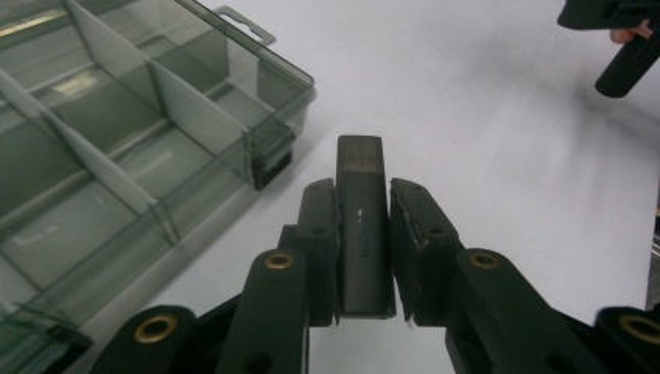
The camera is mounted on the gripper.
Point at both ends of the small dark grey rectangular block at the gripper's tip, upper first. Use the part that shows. (360, 135) and (369, 318)
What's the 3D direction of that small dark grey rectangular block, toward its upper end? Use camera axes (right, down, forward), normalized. x=0.03, y=-0.74, z=0.67
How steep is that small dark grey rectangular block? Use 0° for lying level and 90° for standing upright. 10 degrees.
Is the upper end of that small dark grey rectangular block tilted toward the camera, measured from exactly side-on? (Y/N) N
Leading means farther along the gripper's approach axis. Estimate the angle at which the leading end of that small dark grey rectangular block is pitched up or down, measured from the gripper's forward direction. 31 degrees up.
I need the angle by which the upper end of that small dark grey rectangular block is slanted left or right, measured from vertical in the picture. 3 degrees left.
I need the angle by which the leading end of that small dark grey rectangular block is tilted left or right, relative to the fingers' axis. 2 degrees right.
